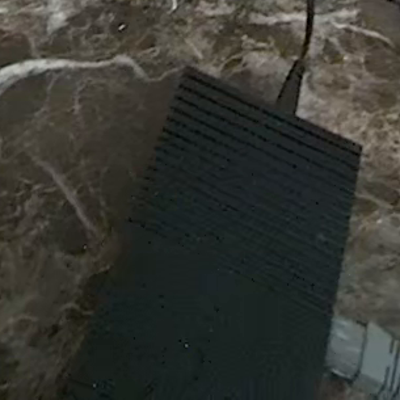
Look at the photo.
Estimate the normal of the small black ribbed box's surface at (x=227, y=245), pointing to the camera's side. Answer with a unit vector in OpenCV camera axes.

x=0.21, y=-0.40, z=-0.89

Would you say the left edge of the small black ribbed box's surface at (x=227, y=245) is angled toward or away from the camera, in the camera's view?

Toward the camera

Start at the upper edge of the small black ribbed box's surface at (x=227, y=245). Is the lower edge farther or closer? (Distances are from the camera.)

Closer

